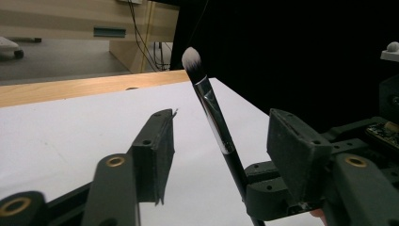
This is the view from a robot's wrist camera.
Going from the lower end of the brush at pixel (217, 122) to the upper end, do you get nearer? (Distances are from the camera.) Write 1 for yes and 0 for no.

1

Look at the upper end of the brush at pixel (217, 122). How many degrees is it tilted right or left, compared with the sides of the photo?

23 deg left

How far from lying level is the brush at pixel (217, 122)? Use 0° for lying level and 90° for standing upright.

51 deg

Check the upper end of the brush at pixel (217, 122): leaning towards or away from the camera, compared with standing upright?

towards

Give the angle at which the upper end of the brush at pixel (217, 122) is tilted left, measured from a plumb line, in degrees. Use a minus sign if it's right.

38

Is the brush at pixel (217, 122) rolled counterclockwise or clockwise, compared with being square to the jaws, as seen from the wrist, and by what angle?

22 deg counterclockwise

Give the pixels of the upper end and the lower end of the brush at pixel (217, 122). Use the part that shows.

(186, 48) and (249, 200)

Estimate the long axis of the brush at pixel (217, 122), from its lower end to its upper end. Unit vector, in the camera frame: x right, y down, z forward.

[-0.37, -0.82, -0.44]

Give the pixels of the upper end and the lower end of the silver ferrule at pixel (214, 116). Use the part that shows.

(200, 79) and (230, 153)

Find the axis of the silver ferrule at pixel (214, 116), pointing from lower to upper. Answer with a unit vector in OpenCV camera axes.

[-0.37, -0.83, -0.41]

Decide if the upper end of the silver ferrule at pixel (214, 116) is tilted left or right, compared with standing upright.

left

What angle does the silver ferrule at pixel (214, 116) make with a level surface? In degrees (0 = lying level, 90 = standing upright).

51 deg

